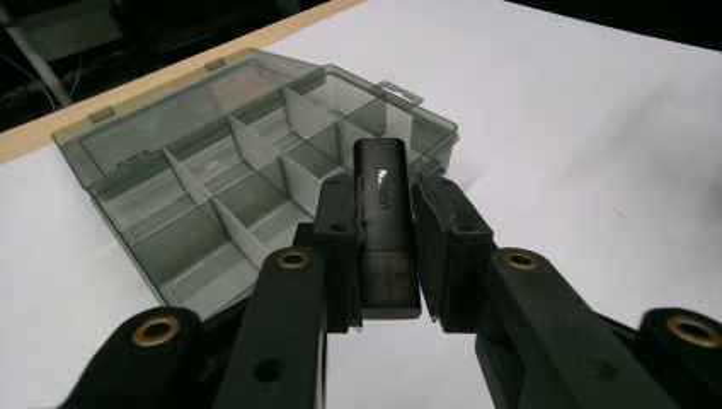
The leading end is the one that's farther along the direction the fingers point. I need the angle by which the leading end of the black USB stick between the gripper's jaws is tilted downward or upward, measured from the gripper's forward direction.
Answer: Up by 47°
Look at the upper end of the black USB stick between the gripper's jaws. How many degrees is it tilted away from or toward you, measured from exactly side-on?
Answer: Away by 23°
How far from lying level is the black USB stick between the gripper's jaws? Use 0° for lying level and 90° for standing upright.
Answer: 16°
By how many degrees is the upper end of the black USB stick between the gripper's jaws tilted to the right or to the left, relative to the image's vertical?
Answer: Left by 4°
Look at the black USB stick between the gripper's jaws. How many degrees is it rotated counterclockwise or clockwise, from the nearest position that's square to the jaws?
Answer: CCW by 3°
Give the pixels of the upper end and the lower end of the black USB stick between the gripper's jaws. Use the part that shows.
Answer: (378, 138) and (391, 319)
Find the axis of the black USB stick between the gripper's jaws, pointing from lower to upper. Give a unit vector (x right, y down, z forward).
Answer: [-0.04, -0.90, 0.44]
